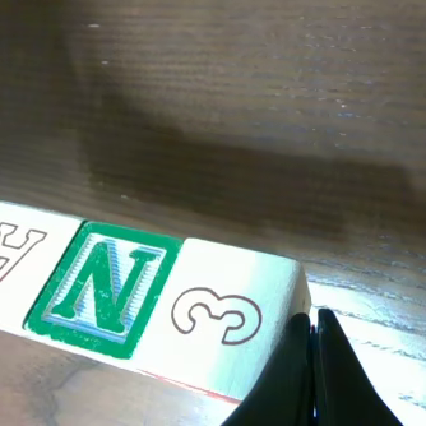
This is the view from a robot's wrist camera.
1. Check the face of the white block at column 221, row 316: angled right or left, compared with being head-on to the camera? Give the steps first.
Normal (right, down, forward): (-0.29, -0.45, -0.84)
Result: left
